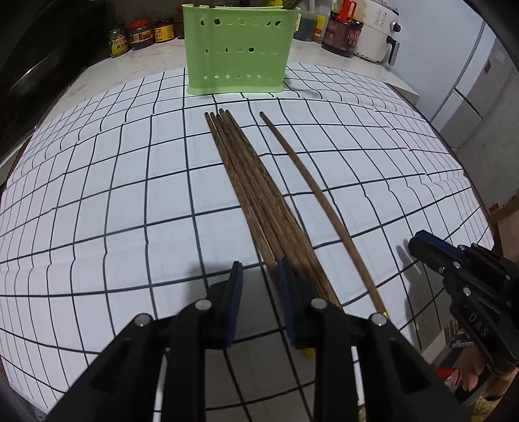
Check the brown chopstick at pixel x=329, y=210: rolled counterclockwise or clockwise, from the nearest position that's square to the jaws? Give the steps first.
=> Ends: upper x=259, y=112; lower x=384, y=316
Axis, lower to upper (right, down, forward): [-0.40, -0.82, 0.41]
Fingers: [-0.01, -0.23, 0.97]
Result: Counterclockwise
